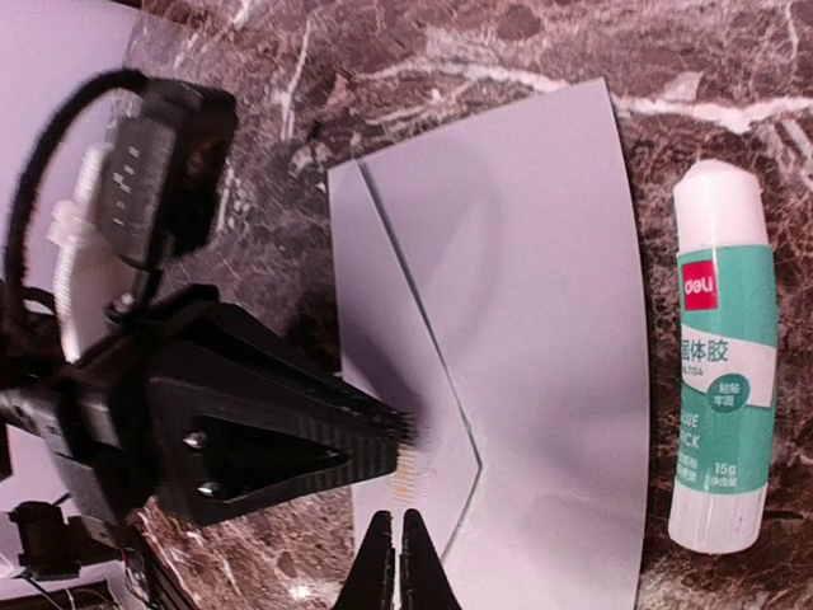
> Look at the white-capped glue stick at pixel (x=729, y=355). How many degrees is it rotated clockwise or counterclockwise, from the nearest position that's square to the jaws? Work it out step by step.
Ends: upper (x=710, y=159); lower (x=708, y=552)
Axis, lower to upper (right, down, forward): (-0.02, -1.00, 0.06)
Fingers: (-0.02, -0.43, 0.90)
Result: Counterclockwise by 1 deg
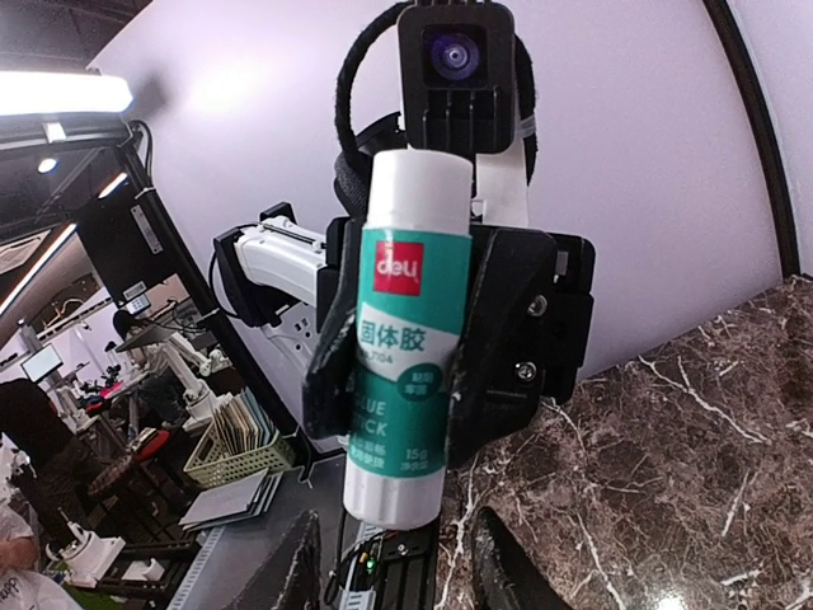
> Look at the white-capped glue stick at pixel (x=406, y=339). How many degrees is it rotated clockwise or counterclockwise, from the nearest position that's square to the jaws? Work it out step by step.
Ends: upper (x=424, y=150); lower (x=386, y=528)
Axis, lower to upper (right, down, forward): (0.10, -0.99, -0.08)
Fingers: (-0.02, -0.43, 0.90)
Result: Clockwise by 6 deg
